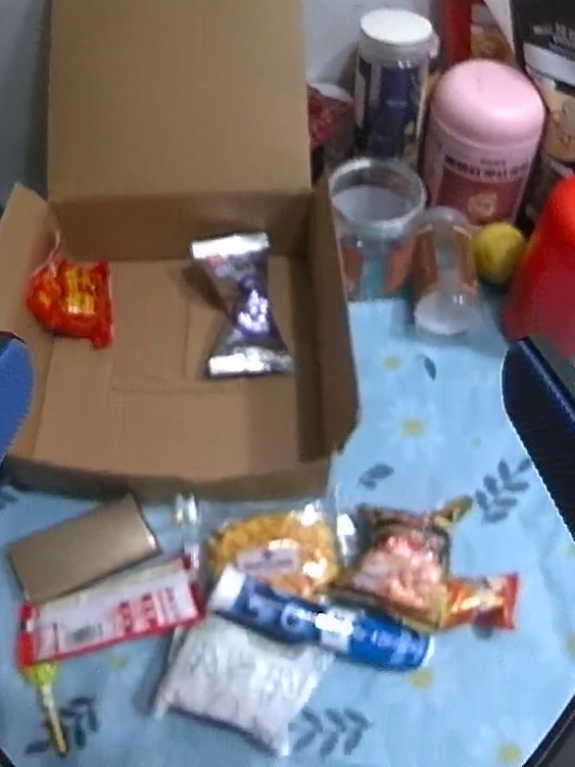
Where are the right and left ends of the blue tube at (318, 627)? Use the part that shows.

(429, 655) and (211, 588)

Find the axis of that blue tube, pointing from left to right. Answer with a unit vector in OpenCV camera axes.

x=0.92, y=0.39, z=0.04

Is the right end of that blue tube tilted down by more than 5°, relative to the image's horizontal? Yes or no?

Yes

